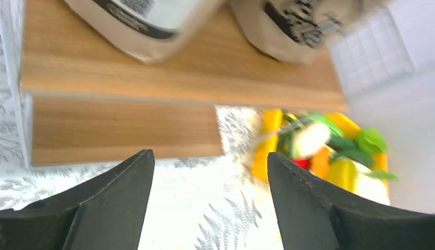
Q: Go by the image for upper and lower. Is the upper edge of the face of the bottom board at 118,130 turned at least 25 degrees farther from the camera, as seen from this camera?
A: Nope
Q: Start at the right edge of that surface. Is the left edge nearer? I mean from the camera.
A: Yep
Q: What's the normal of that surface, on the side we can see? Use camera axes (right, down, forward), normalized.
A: x=0.54, y=-0.30, z=-0.79
